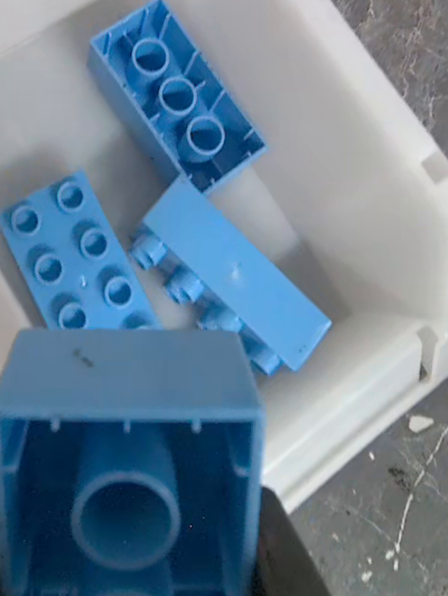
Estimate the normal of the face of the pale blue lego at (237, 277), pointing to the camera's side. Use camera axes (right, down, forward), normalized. [0.29, -0.07, -0.95]
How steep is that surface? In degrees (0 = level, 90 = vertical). 2 degrees
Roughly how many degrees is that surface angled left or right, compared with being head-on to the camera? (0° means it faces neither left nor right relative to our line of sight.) 18 degrees right
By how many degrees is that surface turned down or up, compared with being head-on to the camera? 6 degrees up
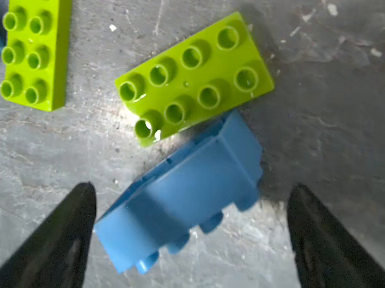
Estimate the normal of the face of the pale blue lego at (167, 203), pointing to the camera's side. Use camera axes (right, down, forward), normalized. [-0.30, 0.33, -0.89]
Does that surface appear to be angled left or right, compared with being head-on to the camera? left
